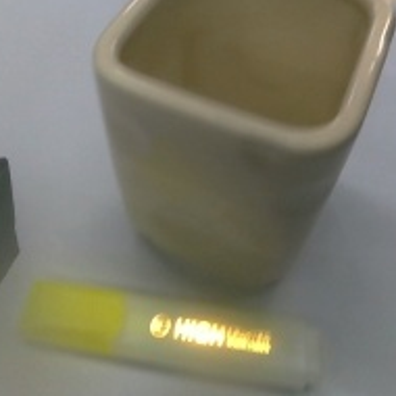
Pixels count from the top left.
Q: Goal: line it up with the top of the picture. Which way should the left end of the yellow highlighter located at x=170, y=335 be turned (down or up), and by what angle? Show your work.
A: Ends: left x=25, y=306; right x=321, y=363
Result: turn it down by 11°
